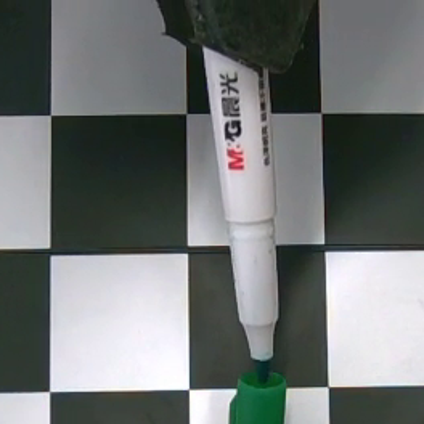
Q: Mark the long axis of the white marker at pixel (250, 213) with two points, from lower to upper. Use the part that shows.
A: (262, 361) and (236, 47)
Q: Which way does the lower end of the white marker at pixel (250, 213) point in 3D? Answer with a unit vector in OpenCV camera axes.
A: [0.10, 0.94, 0.31]
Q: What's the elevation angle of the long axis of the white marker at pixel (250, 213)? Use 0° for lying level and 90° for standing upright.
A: 38°.
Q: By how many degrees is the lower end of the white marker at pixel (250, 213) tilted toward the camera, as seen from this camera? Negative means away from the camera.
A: -20
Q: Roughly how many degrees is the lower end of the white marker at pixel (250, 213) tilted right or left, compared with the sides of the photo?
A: Right by 5°.
